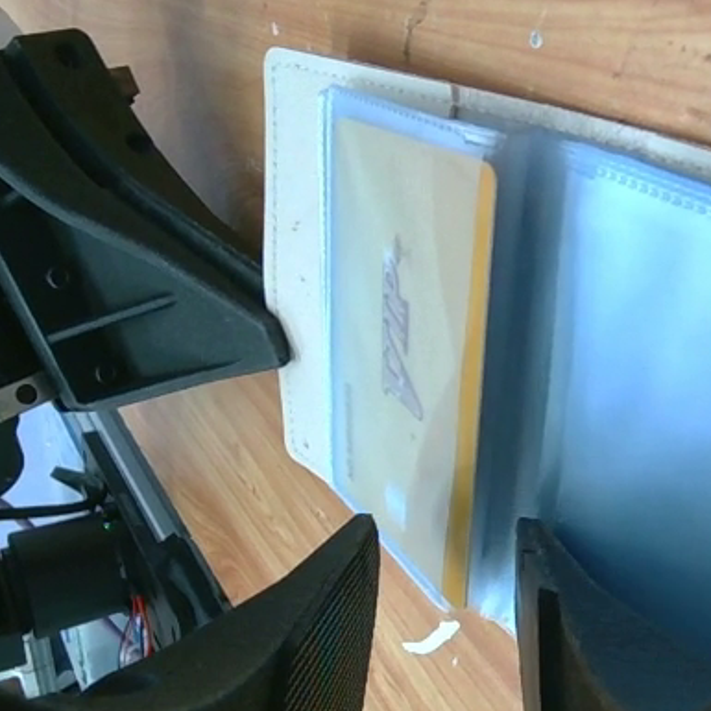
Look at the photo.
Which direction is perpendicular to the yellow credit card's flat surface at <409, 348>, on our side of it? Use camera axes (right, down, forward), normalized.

[-0.89, 0.17, -0.43]

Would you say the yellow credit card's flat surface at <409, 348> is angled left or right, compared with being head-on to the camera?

left

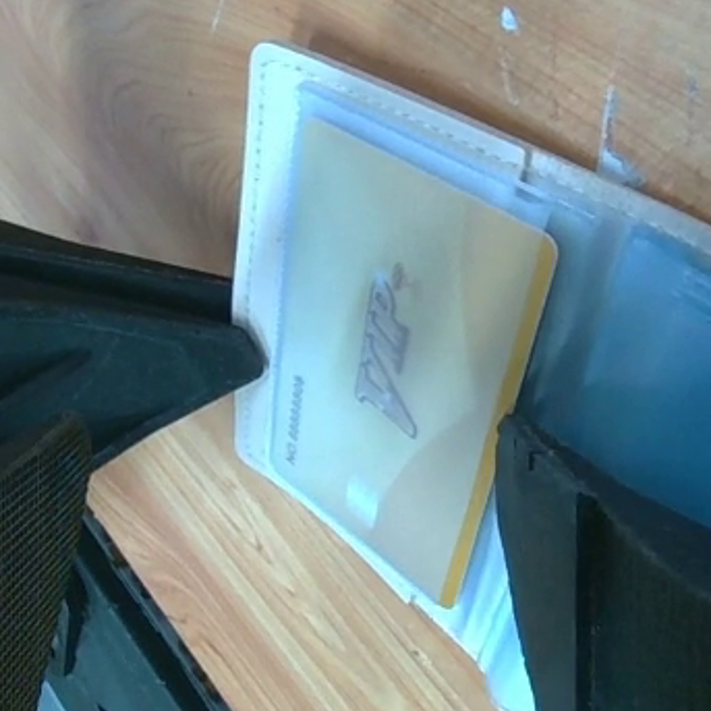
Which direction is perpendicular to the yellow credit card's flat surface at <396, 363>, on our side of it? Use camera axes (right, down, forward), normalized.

[-0.67, 0.34, -0.67]

